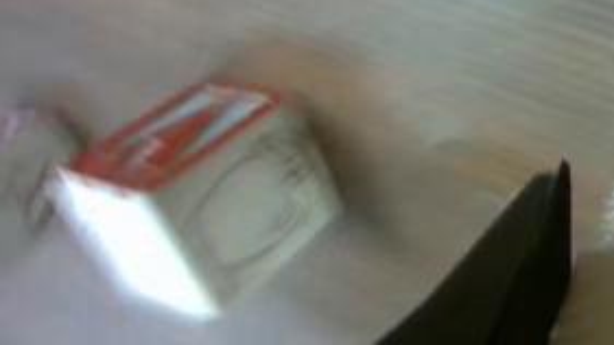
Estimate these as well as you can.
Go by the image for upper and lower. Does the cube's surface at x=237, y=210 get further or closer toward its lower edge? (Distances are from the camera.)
Further.
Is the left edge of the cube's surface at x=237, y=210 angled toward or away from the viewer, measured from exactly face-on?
Toward the viewer.
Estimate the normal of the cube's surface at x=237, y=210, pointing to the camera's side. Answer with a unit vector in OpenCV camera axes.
x=0.55, y=0.17, z=-0.82
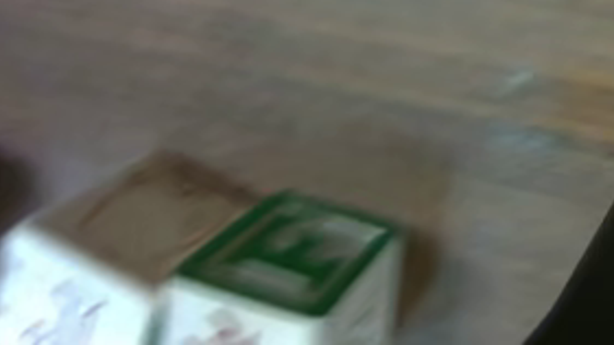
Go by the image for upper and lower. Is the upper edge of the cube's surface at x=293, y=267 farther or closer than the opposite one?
Farther.
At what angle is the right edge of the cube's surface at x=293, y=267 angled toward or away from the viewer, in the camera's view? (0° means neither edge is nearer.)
2 degrees away from the viewer.
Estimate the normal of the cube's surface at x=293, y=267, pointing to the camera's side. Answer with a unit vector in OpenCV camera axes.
x=0.05, y=-0.78, z=-0.62
